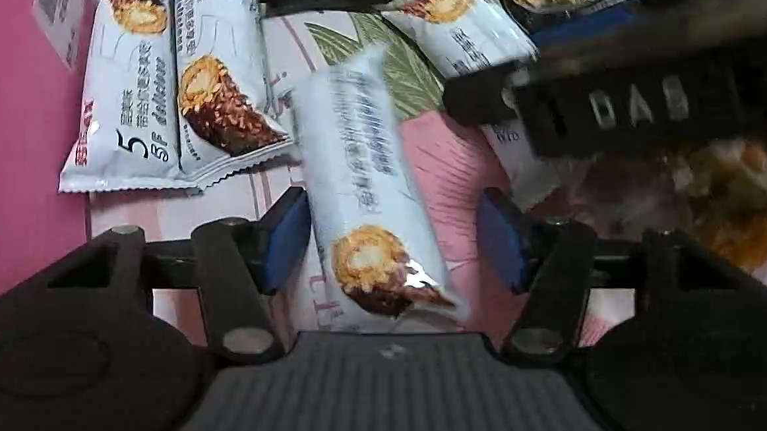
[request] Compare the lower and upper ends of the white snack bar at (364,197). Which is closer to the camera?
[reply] Lower
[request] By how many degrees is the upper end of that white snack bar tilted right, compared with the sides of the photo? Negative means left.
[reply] -14
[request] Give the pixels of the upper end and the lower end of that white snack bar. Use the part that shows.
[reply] (330,56) and (401,336)
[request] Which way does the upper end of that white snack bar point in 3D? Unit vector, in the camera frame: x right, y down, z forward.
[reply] [-0.24, -0.91, 0.35]
